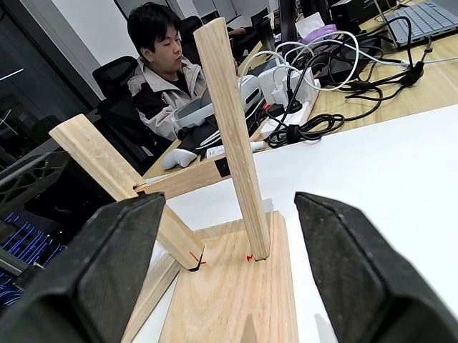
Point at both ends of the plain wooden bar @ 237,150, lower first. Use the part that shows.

263,258 and 207,21

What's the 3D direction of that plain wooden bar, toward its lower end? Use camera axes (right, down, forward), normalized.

x=0.23, y=0.88, z=0.42

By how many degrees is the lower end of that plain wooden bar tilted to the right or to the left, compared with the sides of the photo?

13° right

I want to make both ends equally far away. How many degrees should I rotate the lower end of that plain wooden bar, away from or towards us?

Turn it 26° towards us

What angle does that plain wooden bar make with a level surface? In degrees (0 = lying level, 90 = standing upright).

76°

